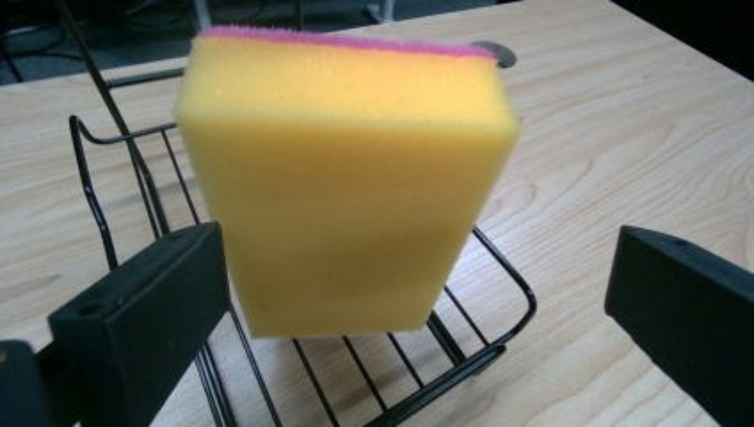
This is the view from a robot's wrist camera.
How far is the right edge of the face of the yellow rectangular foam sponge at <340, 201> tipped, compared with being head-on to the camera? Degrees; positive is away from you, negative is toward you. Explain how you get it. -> Normal (right, down, forward): [0.10, 0.77, -0.64]
Result: 3
